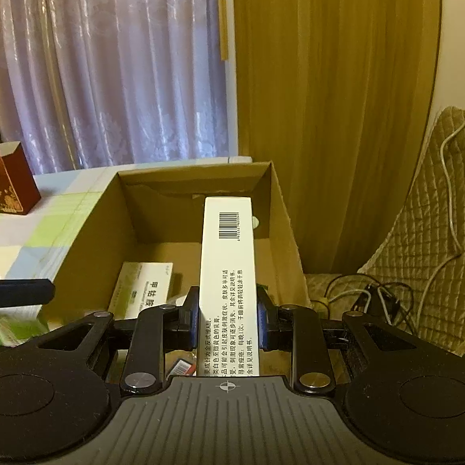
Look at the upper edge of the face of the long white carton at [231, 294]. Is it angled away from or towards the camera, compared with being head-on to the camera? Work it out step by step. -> Normal (right, down, forward): x=-0.01, y=-0.58, z=-0.81
Result: Away
